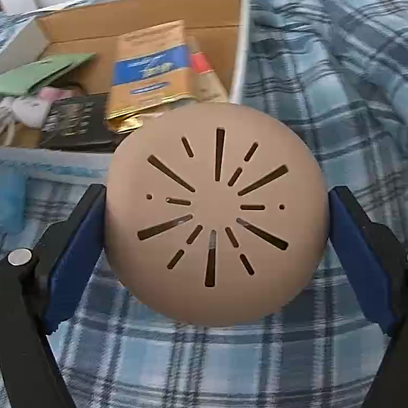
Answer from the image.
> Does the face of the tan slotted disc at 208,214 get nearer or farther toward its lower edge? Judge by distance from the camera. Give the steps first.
Normal (right, down, forward): (0.02, -0.19, -0.98)
Result: nearer
